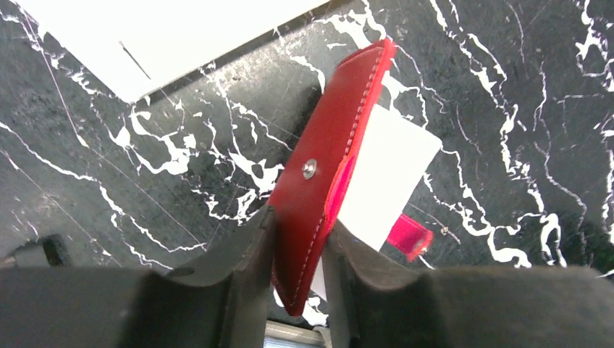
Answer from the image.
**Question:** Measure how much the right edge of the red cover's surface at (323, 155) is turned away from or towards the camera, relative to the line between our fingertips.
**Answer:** 55 deg towards the camera

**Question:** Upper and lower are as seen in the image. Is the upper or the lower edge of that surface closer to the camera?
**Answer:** the lower edge

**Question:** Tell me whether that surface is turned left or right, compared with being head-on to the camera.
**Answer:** left

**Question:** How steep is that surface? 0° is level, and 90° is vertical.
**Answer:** 83 deg

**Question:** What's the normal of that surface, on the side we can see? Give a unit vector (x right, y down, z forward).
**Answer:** (-0.81, -0.39, -0.44)

